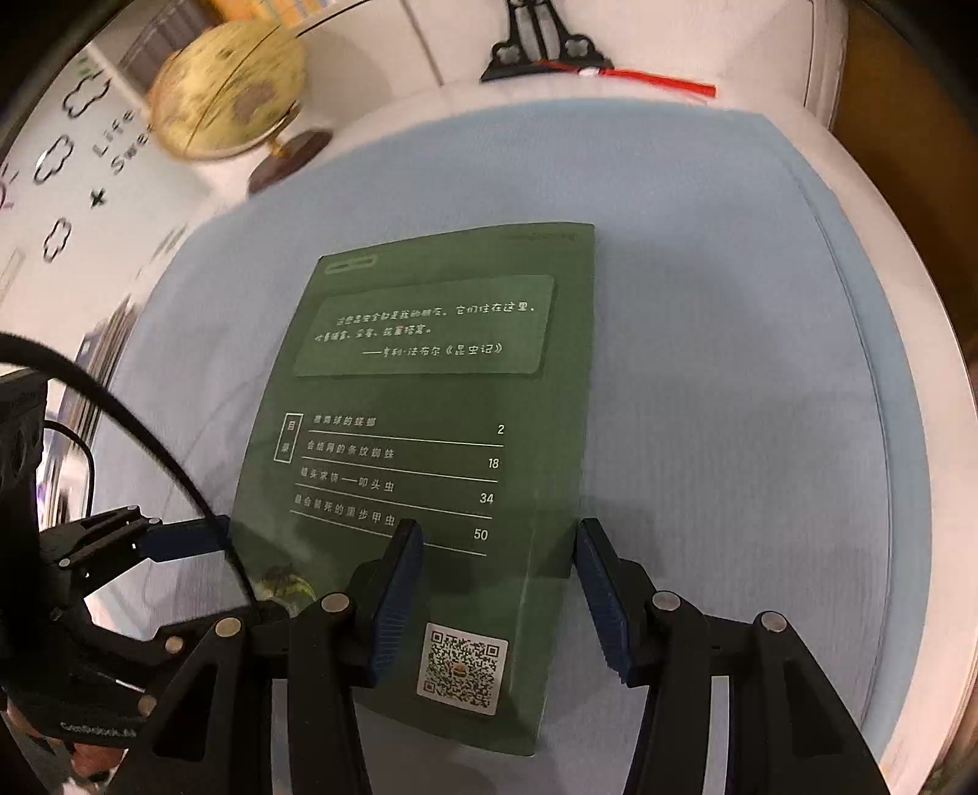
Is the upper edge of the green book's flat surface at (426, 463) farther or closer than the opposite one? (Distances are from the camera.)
Farther.
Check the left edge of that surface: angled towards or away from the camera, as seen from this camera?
Away.
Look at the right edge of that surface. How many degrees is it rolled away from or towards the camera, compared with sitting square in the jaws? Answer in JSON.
{"direction": "towards", "degrees": 14}
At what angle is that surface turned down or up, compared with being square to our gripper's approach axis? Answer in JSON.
{"direction": "up", "degrees": 35}
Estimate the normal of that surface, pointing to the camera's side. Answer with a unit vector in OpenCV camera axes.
(-0.25, -0.41, -0.88)
